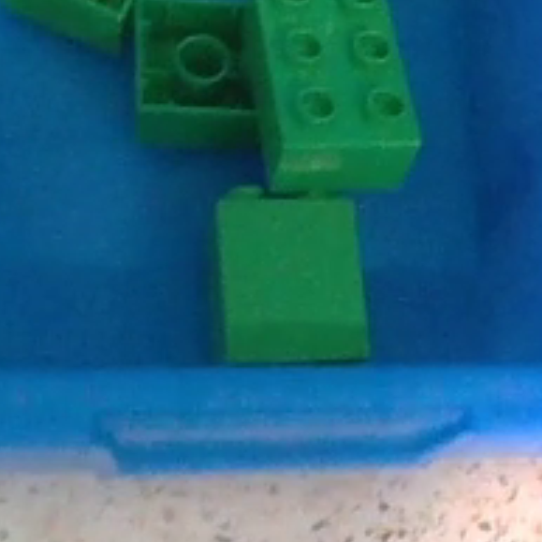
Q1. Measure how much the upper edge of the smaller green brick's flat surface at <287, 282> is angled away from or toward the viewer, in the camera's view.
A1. 23 deg away from the viewer.

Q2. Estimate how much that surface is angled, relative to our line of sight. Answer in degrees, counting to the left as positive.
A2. -8

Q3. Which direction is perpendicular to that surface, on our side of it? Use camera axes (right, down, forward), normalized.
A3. [0.11, -0.39, -0.91]

